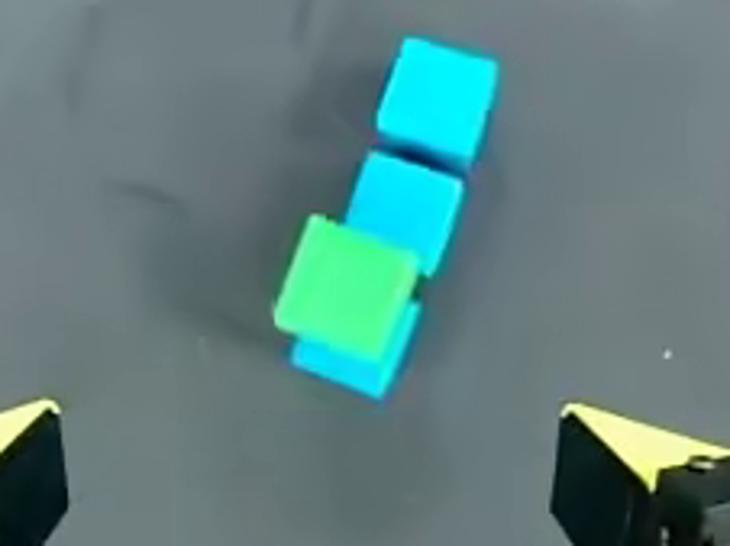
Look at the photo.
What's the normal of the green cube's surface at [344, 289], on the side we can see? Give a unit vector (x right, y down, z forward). [-0.08, -0.01, -1.00]
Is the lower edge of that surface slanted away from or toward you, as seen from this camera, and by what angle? 1° away
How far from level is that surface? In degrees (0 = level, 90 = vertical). 3°
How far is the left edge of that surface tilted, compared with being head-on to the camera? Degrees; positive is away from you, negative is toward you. 7
